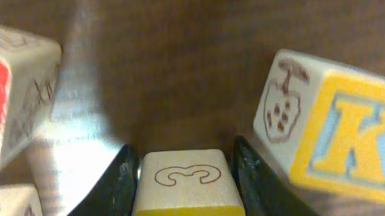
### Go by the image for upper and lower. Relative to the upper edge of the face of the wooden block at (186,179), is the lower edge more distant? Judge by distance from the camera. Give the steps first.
Normal (right, down, forward): x=0.00, y=-0.94, z=-0.33
Result: no

